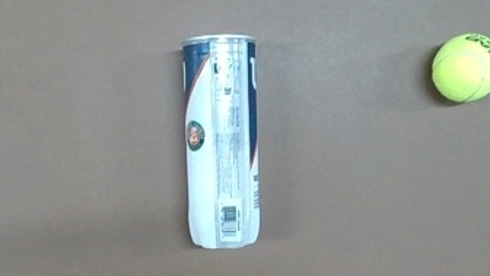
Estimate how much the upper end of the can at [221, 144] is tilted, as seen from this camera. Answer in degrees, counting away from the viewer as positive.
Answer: -2
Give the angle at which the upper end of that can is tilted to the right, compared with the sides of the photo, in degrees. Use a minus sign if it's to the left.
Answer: -2
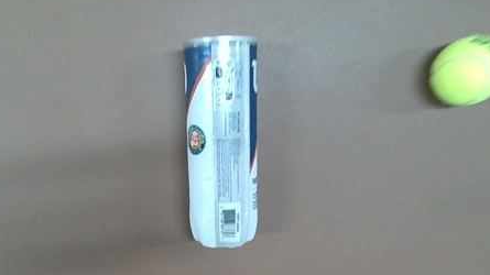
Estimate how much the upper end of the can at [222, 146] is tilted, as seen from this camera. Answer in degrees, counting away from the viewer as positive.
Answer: -8
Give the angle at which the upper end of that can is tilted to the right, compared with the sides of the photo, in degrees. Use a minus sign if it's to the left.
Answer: -1
